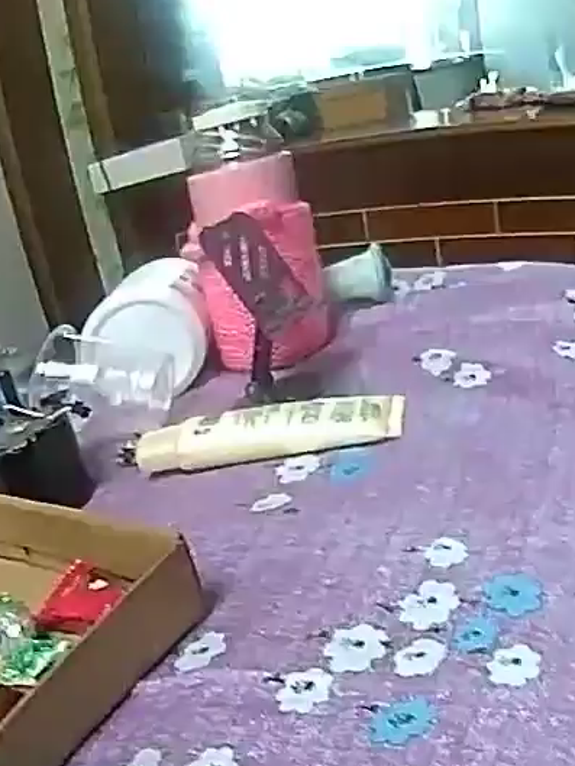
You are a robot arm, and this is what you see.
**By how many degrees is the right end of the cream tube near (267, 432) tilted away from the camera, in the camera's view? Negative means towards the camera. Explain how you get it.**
Ends: right (404, 416); left (131, 456)
Axis, left to right (right, down, forward): [0.98, -0.11, -0.17]
Result: -11

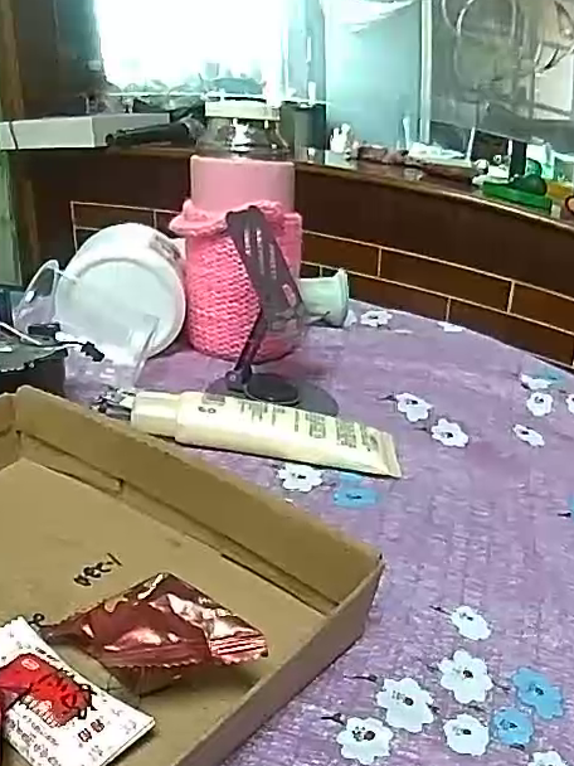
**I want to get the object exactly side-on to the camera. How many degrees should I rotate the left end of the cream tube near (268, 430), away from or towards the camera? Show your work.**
Ends: left (130, 410); right (404, 460)
Axis, right to left (right, down, forward): [-0.99, -0.16, -0.05]
Result: Turn it away from the camera by 2 degrees

